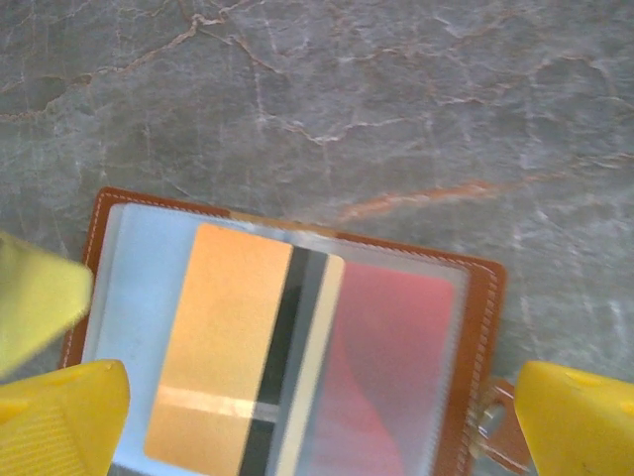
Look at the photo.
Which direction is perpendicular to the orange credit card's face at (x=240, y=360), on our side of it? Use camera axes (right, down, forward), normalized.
[-0.13, -0.03, -0.99]
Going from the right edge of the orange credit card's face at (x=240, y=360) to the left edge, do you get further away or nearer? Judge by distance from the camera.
further away
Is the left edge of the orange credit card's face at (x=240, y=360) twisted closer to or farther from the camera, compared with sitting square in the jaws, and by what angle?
farther by 7 deg
